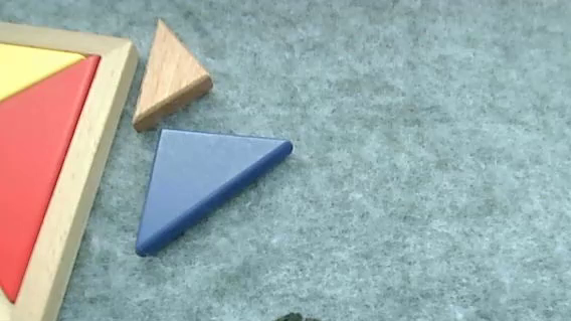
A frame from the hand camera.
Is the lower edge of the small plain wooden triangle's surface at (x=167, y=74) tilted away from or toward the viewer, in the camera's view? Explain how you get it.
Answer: Normal (right, down, forward): [-0.05, -0.48, -0.88]
Result: toward
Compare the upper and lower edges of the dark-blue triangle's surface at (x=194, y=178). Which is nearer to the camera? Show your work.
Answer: Normal (right, down, forward): [-0.04, -0.47, -0.88]
Result: lower
